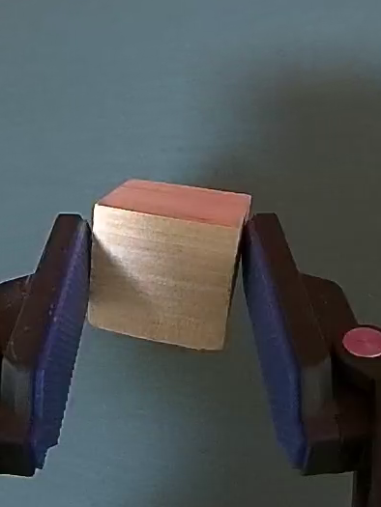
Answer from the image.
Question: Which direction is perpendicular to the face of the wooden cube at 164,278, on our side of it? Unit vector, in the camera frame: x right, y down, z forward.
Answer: x=-0.23, y=0.42, z=-0.88

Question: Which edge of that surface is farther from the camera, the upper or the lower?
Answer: lower

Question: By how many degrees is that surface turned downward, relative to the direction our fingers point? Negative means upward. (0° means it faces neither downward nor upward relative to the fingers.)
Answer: -6

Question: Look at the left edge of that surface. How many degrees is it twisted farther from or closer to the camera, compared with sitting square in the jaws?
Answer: farther by 15°

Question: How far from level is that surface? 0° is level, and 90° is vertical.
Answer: 58°

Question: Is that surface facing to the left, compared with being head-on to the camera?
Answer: yes

